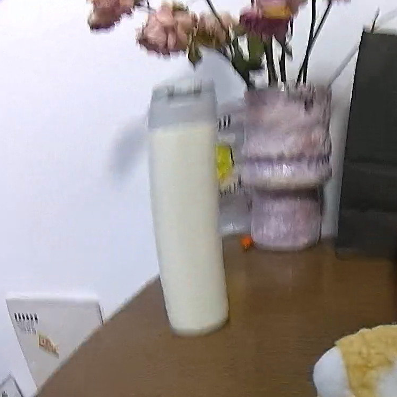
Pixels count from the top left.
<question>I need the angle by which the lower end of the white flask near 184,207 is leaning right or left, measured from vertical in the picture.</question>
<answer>right by 3 degrees</answer>
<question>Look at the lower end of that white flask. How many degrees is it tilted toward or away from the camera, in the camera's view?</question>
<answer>away by 13 degrees</answer>
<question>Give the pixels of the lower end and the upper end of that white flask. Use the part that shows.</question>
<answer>199,334 and 185,80</answer>
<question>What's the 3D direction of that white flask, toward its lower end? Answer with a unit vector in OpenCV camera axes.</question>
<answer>x=0.09, y=0.98, z=0.19</answer>
